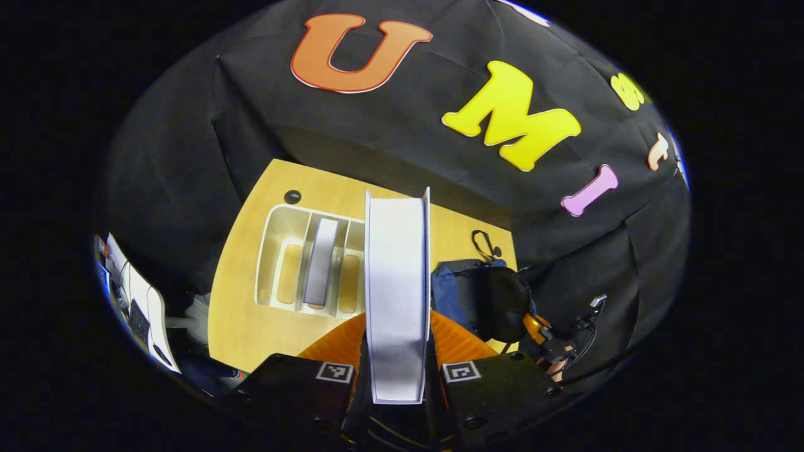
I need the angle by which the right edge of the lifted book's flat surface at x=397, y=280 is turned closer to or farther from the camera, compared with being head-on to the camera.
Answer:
1° farther from the camera
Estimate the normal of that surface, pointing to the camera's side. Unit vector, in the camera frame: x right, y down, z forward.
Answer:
(0.03, -0.23, -0.97)
